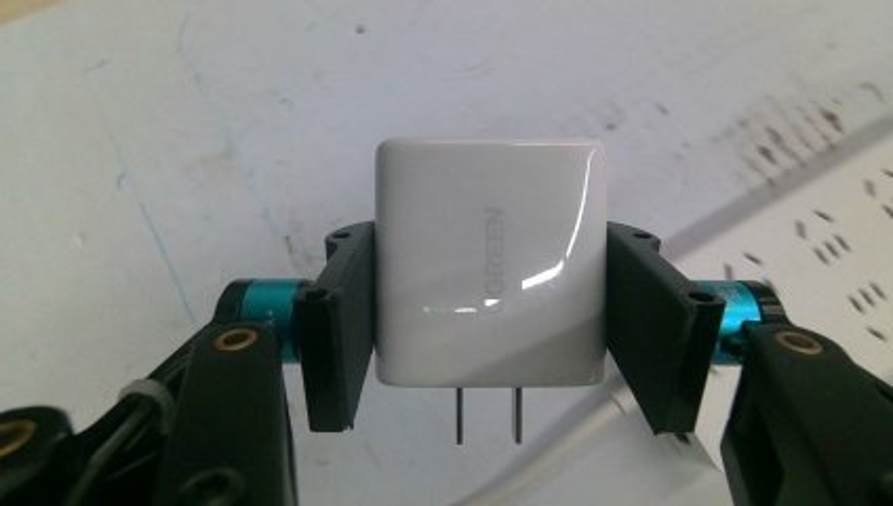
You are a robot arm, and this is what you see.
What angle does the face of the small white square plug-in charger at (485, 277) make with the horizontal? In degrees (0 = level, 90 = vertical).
16 degrees.
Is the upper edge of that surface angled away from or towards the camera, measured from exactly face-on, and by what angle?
Towards by 6 degrees.
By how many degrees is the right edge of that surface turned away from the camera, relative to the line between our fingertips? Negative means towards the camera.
-1
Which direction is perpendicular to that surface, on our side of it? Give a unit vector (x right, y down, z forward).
x=-0.02, y=0.06, z=-1.00
